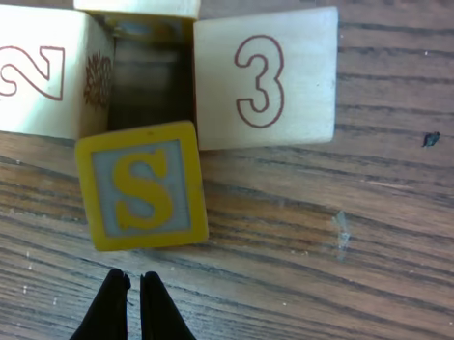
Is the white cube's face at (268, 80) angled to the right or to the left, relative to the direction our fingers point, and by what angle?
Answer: 7 degrees left
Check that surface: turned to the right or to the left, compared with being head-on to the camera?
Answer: Right
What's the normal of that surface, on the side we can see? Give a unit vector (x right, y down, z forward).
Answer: [0.13, 0.20, -0.97]
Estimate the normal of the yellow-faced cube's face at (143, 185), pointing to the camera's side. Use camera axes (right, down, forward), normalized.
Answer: [0.11, 0.19, -0.98]
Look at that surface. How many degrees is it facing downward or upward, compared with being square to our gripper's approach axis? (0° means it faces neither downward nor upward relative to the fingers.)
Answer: 13 degrees up
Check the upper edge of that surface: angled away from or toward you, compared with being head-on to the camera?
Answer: Toward
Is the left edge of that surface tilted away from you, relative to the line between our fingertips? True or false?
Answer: True
